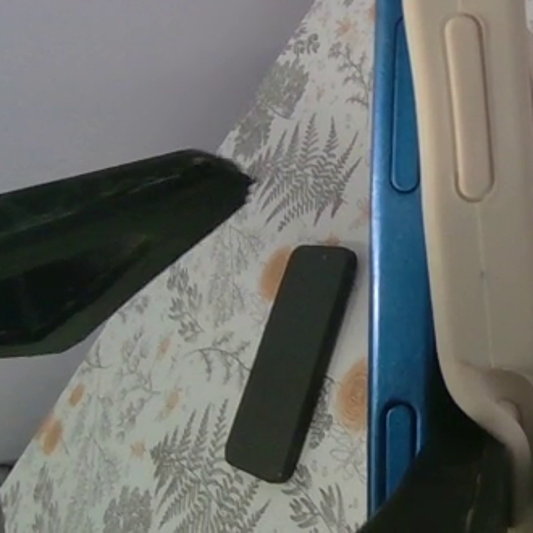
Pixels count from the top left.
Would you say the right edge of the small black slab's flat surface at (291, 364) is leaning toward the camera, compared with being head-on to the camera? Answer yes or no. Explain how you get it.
Normal (right, down, forward): x=-0.80, y=-0.31, z=-0.51
Result: Yes.
